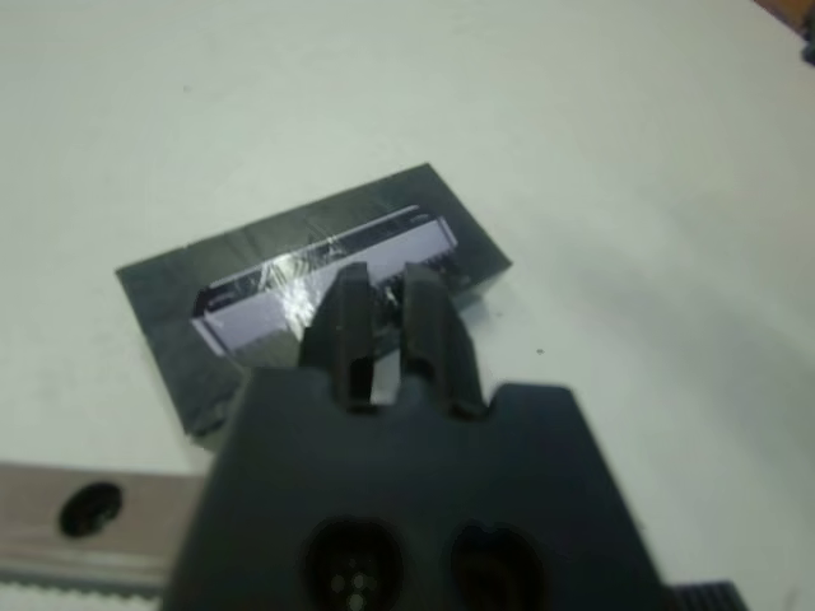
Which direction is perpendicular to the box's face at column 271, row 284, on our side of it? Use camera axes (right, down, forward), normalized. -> (0.24, -0.44, -0.87)
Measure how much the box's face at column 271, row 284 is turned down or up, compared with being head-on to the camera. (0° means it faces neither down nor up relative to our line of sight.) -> Up by 29°
